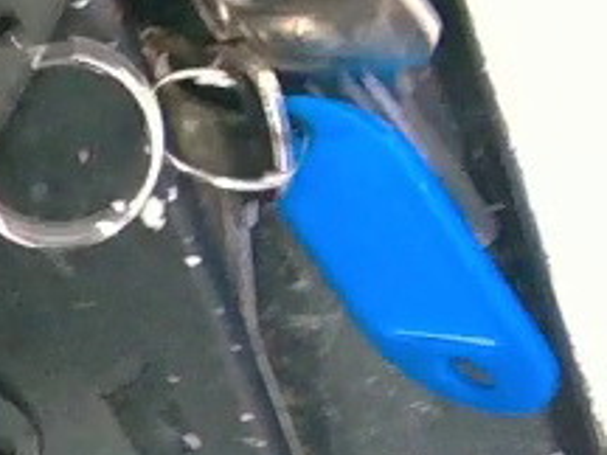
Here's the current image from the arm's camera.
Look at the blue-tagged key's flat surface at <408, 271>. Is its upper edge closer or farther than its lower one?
closer
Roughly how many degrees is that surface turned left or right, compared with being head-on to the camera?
left by 7 deg
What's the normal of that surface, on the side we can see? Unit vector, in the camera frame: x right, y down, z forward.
(-0.17, 0.46, -0.87)
